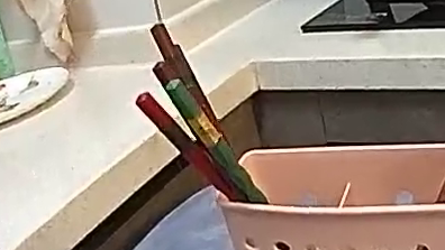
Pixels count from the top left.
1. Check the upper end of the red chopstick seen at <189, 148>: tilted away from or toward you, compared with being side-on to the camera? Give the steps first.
Ends: upper <140, 94>; lower <239, 201>
Axis, lower to upper (right, down, forward): (-0.58, -0.66, -0.47)
Result: Toward me.
